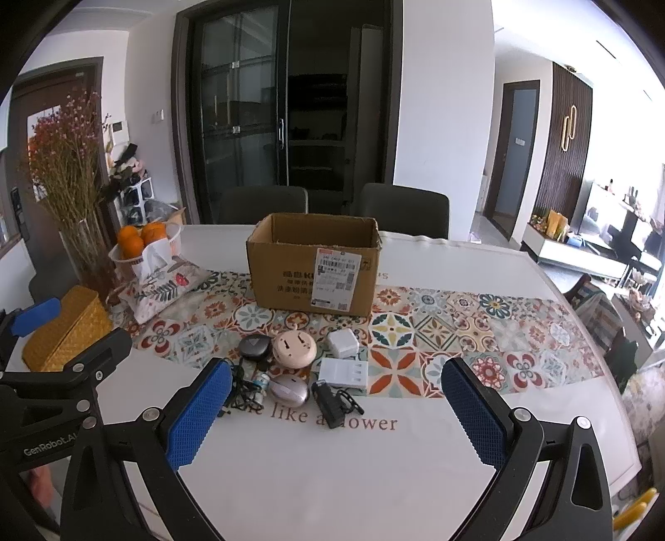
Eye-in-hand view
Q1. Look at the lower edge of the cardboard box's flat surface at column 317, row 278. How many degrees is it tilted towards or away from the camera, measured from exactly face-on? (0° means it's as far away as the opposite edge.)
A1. 35° away from the camera

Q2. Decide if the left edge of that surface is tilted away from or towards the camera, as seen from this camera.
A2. away from the camera

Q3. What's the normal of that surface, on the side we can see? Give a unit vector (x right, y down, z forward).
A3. x=-0.09, y=0.54, z=-0.83

